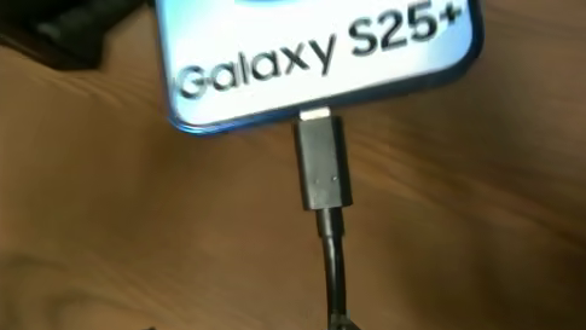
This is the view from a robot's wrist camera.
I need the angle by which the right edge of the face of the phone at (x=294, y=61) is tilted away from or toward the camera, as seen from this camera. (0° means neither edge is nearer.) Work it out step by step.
Normal (right, down, forward): x=-0.10, y=-0.15, z=-0.98
Result: 7 degrees toward the camera
